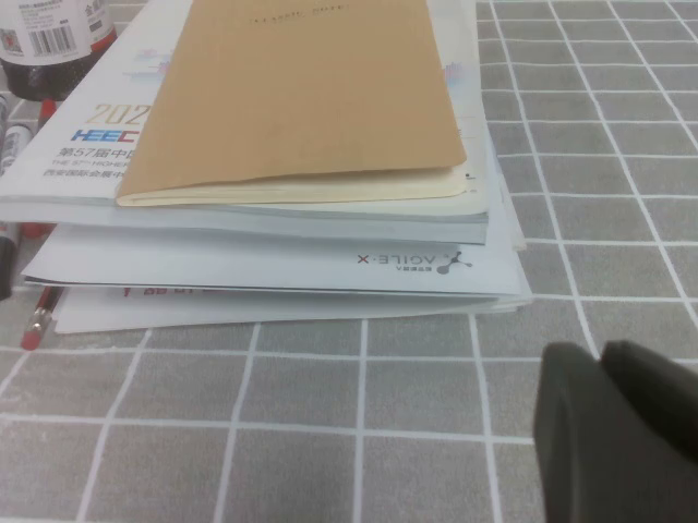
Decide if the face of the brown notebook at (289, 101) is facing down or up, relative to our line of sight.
up
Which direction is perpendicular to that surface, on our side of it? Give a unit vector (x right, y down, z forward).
[-0.07, -0.69, -0.72]
